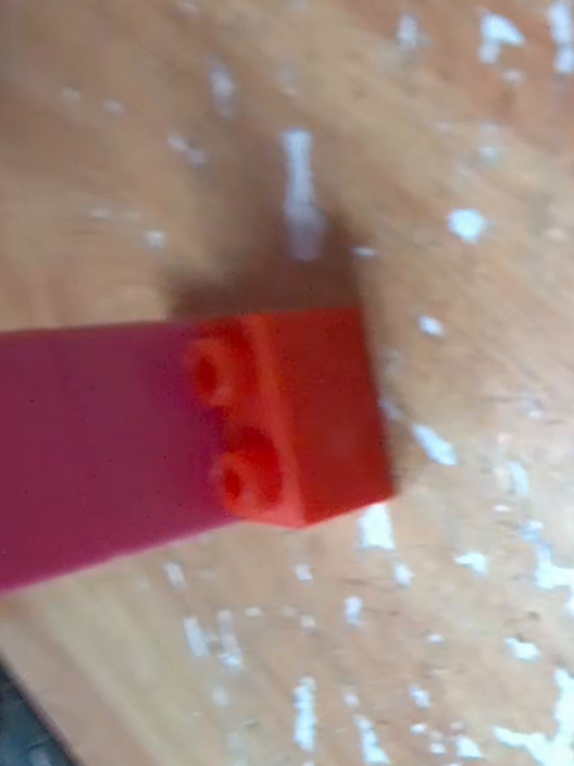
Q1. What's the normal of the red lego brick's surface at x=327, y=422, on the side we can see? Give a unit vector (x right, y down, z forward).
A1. x=0.56, y=-0.04, z=-0.83

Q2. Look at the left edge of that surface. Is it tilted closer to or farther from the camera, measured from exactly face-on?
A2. closer

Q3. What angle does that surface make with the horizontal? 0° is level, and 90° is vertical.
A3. 89 deg

